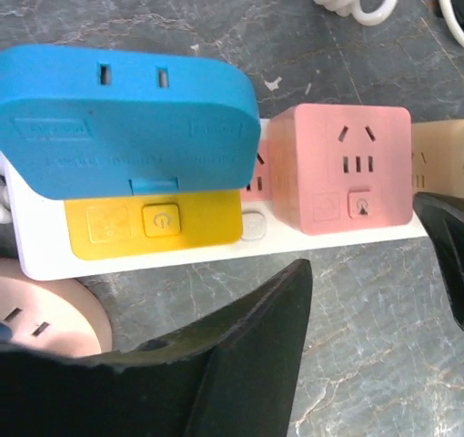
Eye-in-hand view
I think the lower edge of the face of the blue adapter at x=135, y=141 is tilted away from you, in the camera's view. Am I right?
Yes
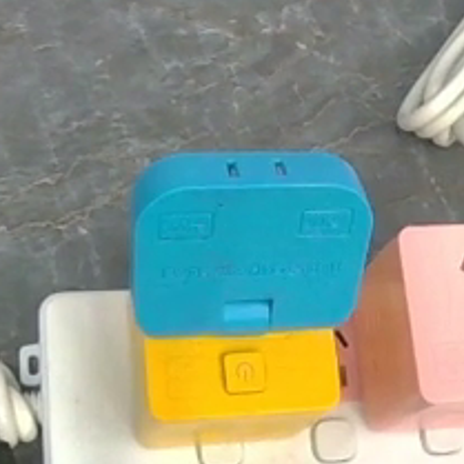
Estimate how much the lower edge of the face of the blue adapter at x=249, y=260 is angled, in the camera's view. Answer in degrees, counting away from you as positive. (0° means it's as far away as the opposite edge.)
40
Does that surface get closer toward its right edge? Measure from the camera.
No
